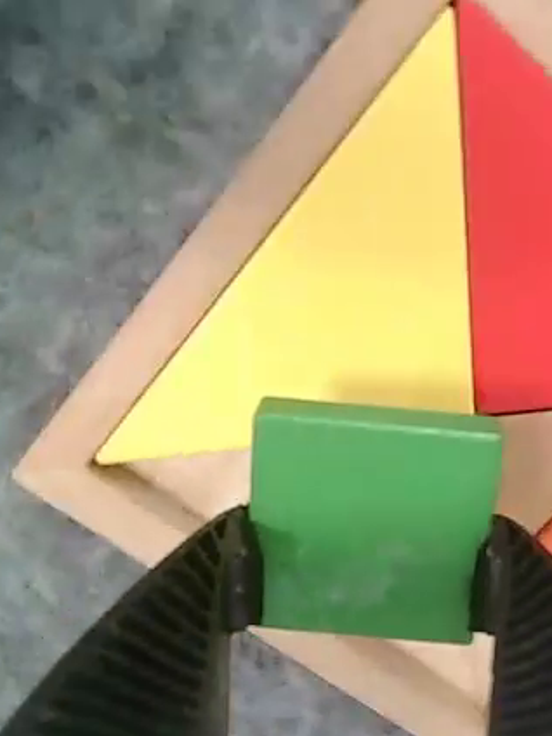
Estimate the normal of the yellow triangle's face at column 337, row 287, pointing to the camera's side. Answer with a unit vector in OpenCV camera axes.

(-0.04, 0.26, -0.96)

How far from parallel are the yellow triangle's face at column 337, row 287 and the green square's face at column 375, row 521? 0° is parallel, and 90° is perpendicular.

7 degrees

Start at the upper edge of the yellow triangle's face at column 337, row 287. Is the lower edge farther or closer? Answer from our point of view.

Farther

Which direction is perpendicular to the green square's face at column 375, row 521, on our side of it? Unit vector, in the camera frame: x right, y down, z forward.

(-0.14, 0.21, -0.97)

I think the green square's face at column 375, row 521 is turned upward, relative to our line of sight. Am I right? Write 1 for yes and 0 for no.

0

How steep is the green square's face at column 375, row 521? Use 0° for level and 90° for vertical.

9 degrees

